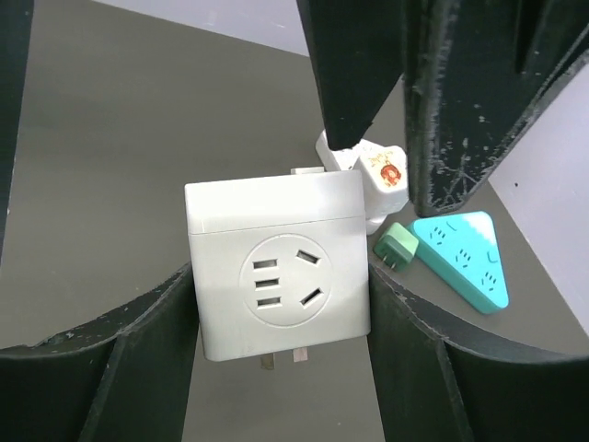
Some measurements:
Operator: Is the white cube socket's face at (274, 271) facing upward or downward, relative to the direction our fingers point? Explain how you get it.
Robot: Normal (right, down, forward): x=0.16, y=0.10, z=-0.98
Fingers: x=0.00, y=-0.76, z=0.65
Result: up
